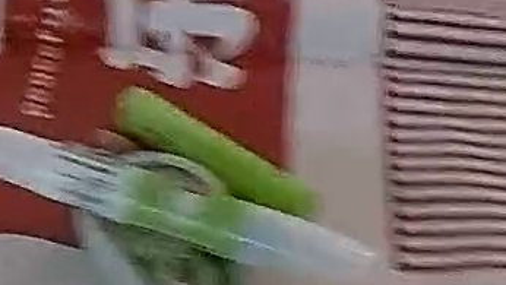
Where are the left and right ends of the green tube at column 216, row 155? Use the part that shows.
column 117, row 98 and column 316, row 211

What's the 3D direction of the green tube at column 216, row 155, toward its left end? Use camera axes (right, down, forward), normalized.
x=-0.83, y=-0.45, z=0.33

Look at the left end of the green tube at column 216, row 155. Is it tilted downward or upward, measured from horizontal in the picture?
up

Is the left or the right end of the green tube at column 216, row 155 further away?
left

